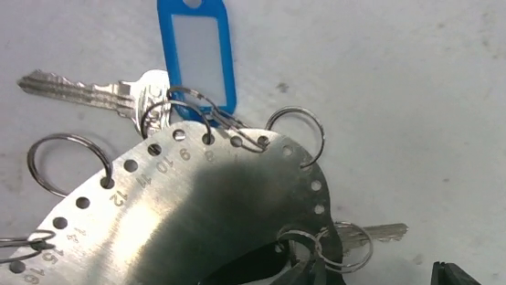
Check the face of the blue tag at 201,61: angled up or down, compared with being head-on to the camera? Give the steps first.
Normal (right, down, forward): [0.03, -0.09, -1.00]
Result: Up.
